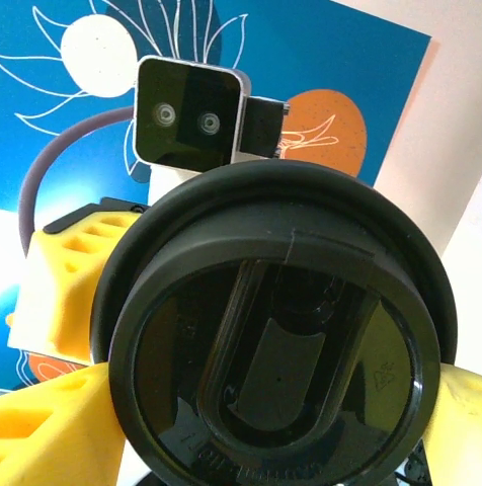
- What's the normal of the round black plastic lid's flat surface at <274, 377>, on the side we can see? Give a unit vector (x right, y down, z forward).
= x=-0.07, y=0.24, z=-0.97
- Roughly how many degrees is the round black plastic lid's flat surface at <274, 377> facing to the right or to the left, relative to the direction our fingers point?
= right by 1°
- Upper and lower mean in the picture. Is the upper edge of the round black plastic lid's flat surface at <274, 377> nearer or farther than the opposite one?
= nearer
